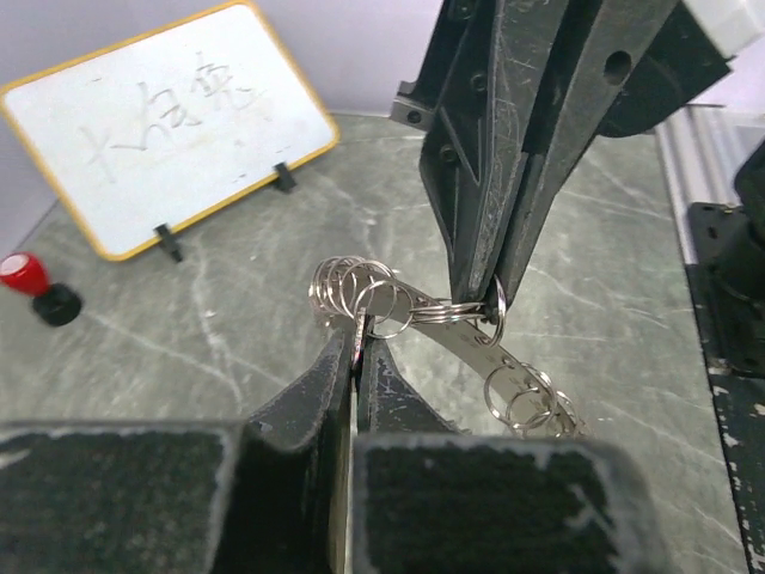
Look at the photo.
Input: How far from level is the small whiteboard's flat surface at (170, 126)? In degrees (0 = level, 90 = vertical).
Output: 34°.
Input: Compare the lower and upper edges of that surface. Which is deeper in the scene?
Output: Upper.
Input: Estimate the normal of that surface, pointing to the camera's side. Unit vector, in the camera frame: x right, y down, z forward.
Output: (0.30, -0.16, -0.94)
